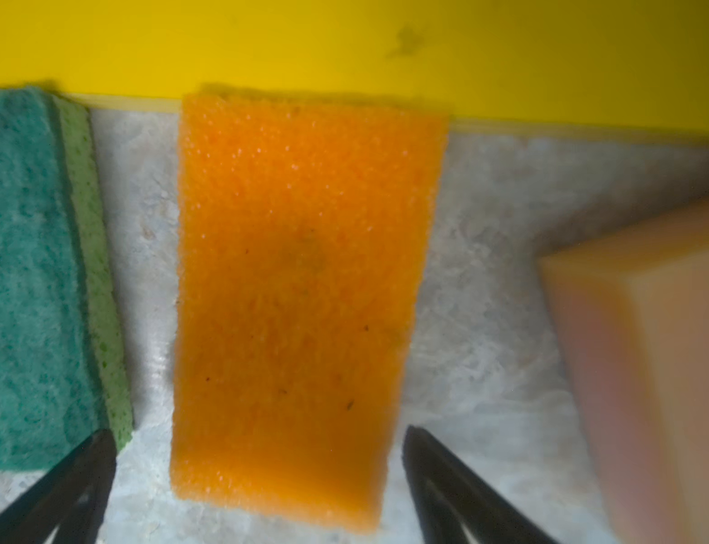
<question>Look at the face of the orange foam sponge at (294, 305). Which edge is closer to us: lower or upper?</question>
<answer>upper</answer>
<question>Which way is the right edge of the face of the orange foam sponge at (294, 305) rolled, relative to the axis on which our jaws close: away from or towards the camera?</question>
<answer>towards</answer>
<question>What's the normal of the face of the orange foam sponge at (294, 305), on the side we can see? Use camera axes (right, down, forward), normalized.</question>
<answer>(0.15, 0.17, -0.97)</answer>
